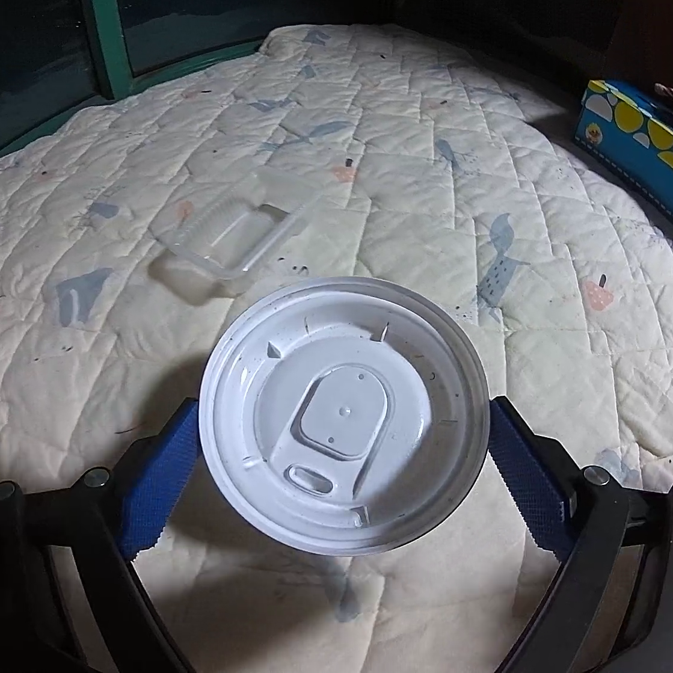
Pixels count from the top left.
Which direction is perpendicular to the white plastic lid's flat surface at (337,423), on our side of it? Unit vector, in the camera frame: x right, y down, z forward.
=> (0.03, -0.43, -0.90)
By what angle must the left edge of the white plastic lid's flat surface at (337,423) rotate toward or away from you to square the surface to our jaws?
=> turn it away from me by 2 deg
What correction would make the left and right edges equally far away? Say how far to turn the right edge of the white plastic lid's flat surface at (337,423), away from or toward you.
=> turn it toward me by 2 deg
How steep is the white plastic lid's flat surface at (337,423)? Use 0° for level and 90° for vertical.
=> 5 deg
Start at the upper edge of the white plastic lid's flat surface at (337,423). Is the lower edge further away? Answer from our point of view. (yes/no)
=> no
